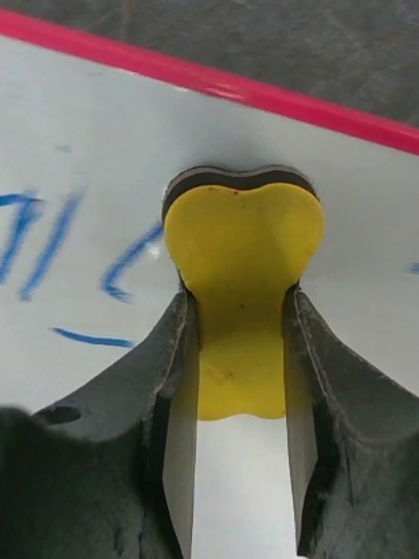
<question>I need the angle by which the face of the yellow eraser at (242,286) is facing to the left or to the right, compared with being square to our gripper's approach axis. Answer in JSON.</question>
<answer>{"direction": "right", "degrees": 2}</answer>
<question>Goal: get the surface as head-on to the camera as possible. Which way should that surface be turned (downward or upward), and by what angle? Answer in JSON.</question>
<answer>{"turn": "up", "degrees": 22}</answer>
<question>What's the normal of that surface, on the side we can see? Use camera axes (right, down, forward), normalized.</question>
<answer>(-0.04, 0.36, -0.93)</answer>
